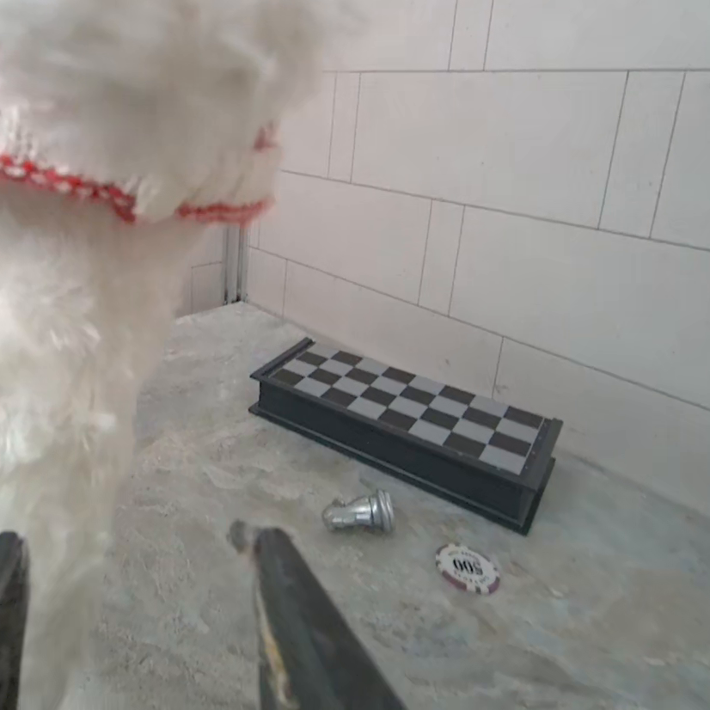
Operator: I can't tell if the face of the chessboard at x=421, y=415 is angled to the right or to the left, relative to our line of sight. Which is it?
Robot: right
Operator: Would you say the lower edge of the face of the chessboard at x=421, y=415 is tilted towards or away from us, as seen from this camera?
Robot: towards
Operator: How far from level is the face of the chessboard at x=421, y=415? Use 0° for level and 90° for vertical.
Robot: 0°
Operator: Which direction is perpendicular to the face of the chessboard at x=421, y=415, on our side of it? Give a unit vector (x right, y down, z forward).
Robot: x=0.12, y=-0.90, z=-0.41
